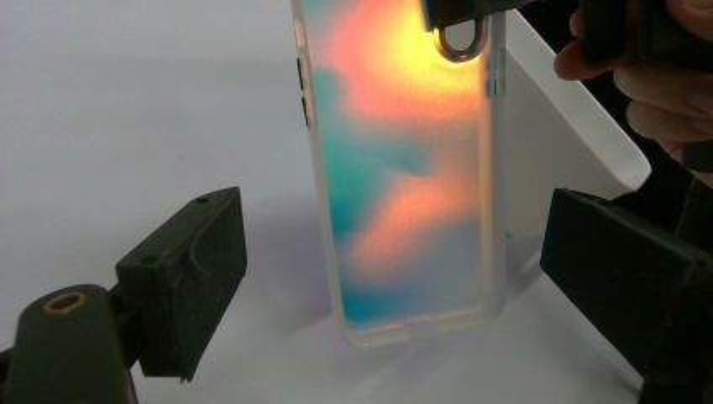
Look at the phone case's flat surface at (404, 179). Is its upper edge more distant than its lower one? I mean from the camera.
nope

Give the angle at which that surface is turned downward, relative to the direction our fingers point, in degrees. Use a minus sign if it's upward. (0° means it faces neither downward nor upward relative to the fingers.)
-3

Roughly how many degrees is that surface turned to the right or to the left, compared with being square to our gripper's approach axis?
9° right

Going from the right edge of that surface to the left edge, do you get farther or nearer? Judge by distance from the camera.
nearer

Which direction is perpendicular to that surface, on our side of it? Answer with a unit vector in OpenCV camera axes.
x=0.15, y=0.24, z=-0.96

